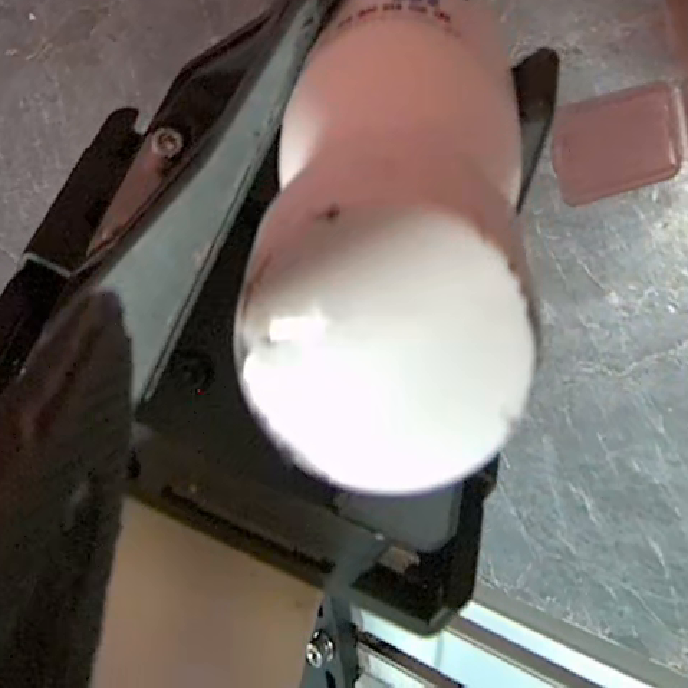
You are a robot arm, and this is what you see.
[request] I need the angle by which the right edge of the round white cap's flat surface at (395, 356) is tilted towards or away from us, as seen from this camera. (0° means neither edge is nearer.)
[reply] towards us by 3°
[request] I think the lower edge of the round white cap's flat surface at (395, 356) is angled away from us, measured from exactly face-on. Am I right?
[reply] yep
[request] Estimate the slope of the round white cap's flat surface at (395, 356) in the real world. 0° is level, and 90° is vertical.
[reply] 37°
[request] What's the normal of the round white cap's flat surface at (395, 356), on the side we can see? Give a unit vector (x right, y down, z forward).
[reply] (-0.08, 0.54, -0.84)
